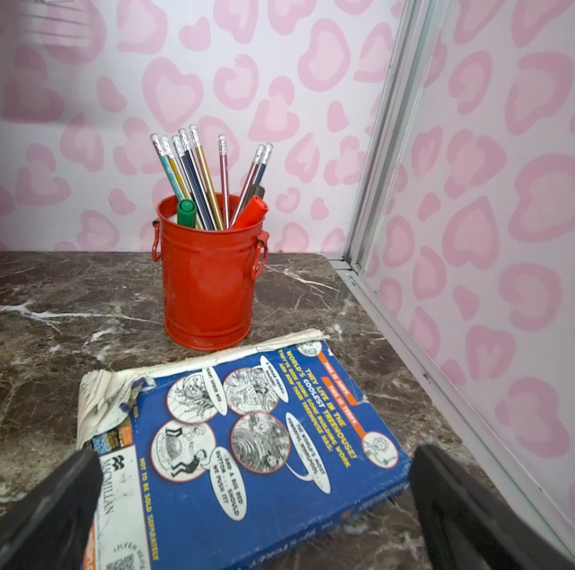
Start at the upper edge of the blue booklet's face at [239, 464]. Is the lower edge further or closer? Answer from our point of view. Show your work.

Normal (right, down, forward): x=0.18, y=-0.81, z=-0.55
Result: Closer

